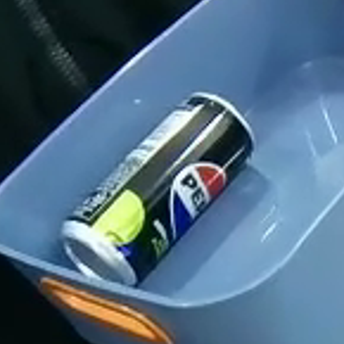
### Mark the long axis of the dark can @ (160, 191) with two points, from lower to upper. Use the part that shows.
(84, 273) and (238, 112)

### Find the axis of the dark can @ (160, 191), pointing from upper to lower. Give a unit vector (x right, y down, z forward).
x=-0.62, y=0.65, z=-0.44

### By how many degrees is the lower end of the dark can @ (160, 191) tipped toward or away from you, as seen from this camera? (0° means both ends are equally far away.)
25 degrees toward me

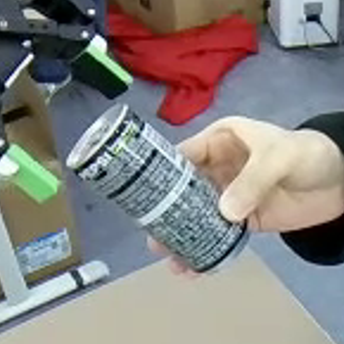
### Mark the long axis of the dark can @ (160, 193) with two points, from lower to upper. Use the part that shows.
(228, 262) and (92, 125)

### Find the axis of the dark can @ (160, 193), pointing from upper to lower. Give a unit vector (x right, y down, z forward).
x=0.65, y=0.68, z=0.33

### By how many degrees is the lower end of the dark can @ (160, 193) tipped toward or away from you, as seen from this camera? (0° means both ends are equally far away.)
20 degrees away from me

